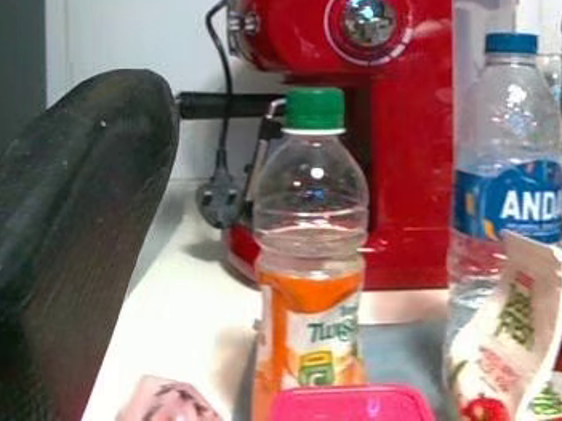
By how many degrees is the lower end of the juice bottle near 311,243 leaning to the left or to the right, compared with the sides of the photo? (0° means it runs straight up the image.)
0 deg
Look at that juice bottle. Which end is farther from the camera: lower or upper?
lower
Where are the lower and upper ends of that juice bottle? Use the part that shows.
310,420 and 311,88
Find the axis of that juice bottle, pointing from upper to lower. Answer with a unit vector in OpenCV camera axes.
x=0.00, y=0.99, z=0.12
